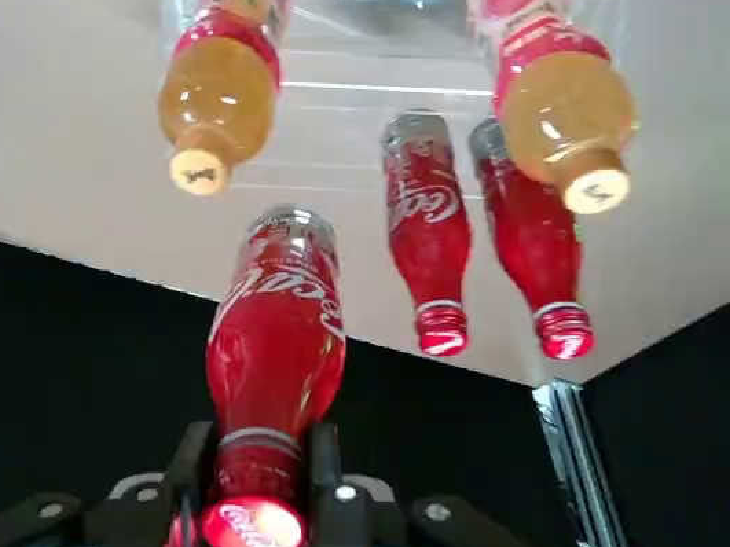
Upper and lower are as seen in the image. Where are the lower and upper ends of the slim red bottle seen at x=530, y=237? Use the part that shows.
x=583, y=355 and x=478, y=124
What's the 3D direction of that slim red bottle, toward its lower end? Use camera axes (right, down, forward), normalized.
x=0.16, y=0.79, z=-0.59
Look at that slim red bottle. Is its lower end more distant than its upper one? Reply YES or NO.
NO
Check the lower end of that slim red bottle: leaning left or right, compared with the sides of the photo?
Right
